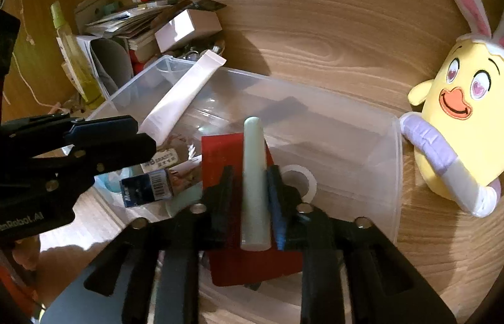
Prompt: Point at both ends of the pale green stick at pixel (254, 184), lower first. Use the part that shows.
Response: (255, 251) and (253, 116)

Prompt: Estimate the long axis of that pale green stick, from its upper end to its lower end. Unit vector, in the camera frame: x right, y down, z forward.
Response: (0.01, 0.85, -0.53)

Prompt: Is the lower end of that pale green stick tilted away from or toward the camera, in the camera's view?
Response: toward

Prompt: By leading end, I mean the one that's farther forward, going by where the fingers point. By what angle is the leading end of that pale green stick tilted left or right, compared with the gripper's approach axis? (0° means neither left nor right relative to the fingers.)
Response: 0 degrees

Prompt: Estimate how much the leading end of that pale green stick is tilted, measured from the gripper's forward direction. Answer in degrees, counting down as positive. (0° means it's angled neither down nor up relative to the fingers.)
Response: -32

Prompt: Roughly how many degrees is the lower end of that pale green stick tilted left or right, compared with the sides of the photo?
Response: right by 1 degree

